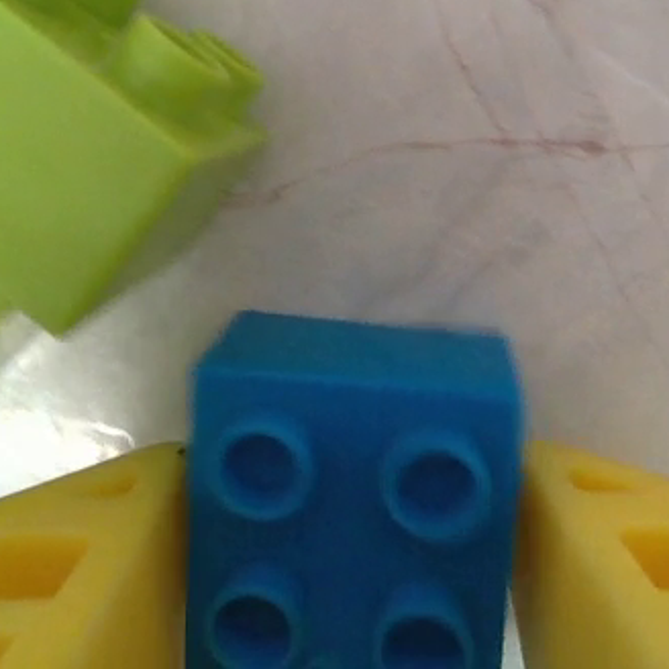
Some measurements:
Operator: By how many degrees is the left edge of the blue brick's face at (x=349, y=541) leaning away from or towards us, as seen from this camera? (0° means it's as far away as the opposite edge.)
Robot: Away from us by 3 degrees.
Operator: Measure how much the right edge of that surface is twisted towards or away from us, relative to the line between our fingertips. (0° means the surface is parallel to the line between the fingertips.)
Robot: Towards us by 3 degrees.
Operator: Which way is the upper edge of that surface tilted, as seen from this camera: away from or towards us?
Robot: Towards us.
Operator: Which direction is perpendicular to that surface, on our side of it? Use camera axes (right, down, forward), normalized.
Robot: (-0.07, 0.29, -0.95)
